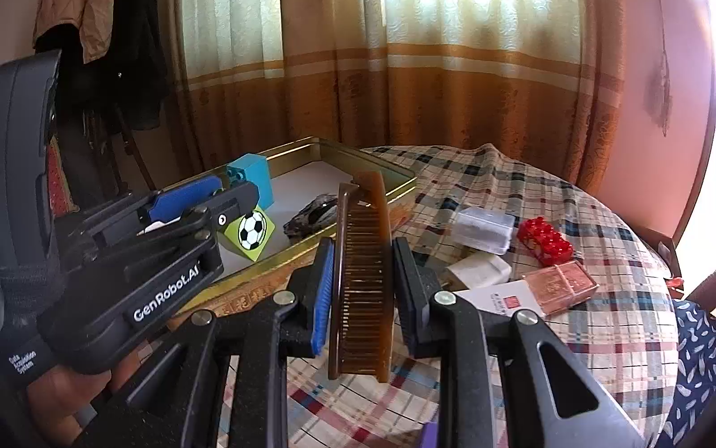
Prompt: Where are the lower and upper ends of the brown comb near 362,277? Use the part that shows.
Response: 362,382 and 362,171

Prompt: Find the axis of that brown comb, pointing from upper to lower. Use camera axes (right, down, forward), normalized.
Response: [-0.01, 0.82, -0.57]

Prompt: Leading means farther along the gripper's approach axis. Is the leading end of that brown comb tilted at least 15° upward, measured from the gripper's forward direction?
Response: Yes

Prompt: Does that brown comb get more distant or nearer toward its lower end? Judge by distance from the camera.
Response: Nearer

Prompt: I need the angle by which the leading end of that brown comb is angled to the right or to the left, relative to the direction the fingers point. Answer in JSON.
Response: {"direction": "none", "degrees": 0}

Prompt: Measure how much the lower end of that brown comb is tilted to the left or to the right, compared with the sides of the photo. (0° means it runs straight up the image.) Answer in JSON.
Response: {"direction": "none", "degrees": 0}

